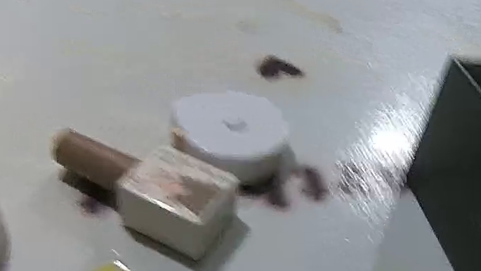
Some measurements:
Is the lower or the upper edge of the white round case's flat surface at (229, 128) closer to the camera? The lower edge
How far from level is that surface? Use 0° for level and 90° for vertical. 1°
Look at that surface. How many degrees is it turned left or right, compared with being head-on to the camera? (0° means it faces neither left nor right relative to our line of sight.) 9° right
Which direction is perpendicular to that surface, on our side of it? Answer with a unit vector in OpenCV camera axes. x=0.10, y=-0.79, z=-0.61
